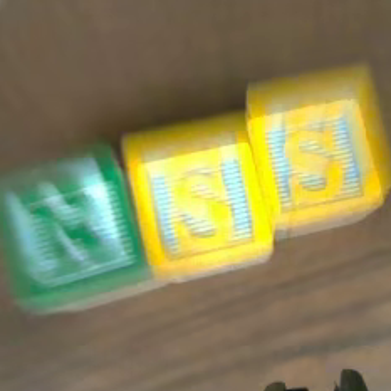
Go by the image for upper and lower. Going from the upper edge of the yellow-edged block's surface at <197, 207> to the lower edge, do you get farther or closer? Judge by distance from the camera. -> Closer
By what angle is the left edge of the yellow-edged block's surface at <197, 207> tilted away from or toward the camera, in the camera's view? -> Away by 6 degrees
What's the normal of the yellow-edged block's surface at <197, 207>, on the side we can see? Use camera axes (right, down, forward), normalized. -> [-0.11, -0.18, -0.98]
